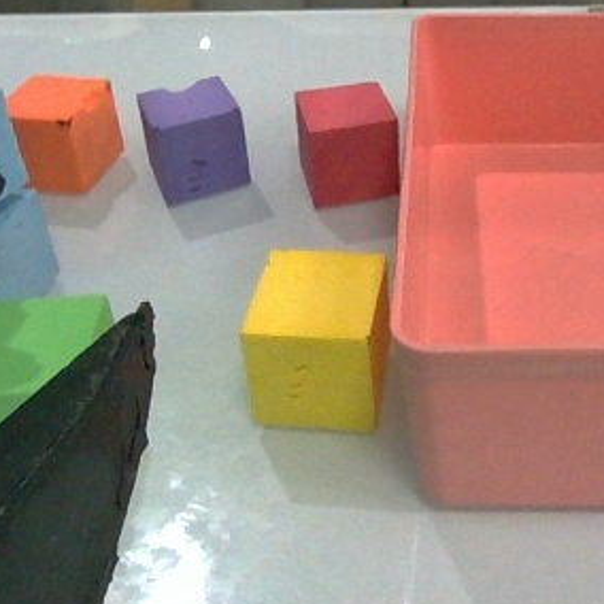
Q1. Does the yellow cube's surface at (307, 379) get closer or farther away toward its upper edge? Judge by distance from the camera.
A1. closer

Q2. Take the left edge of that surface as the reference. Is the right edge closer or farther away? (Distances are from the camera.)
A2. closer

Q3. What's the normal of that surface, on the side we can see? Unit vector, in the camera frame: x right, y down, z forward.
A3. (-0.22, 0.67, -0.71)

